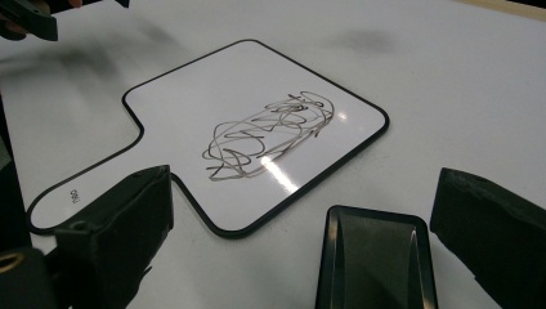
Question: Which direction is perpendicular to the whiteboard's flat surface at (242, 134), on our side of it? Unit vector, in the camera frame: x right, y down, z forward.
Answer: x=-0.09, y=-0.66, z=-0.75

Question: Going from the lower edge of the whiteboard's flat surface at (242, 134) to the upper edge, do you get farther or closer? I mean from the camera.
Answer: Farther

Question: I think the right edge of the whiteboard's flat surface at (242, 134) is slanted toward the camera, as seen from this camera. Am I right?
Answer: Yes

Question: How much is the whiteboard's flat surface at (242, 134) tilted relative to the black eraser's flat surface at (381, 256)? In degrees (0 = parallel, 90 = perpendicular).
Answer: 4 degrees

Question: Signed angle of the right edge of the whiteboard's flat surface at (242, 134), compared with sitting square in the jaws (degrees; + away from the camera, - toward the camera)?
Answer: -6

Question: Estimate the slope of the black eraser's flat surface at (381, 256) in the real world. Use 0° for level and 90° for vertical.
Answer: 4 degrees

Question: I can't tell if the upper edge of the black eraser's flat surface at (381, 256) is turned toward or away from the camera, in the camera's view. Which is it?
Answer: Away

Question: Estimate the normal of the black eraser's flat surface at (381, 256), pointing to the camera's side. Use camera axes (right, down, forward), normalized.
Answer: x=-0.08, y=-0.61, z=-0.79

